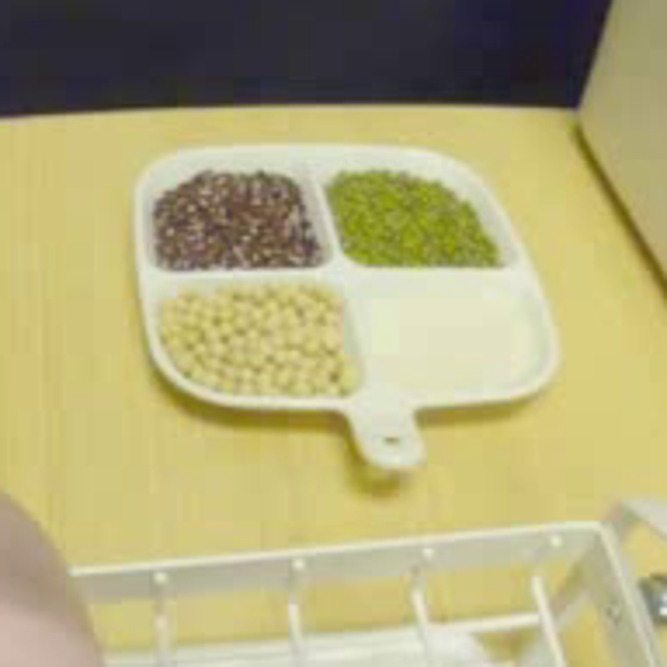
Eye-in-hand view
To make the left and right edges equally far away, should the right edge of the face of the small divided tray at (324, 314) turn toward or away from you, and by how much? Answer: Turn it 5 degrees toward me
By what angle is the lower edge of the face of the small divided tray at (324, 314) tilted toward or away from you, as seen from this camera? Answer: 46 degrees toward me
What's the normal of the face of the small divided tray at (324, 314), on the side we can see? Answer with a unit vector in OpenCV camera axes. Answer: (0.07, -0.71, -0.70)
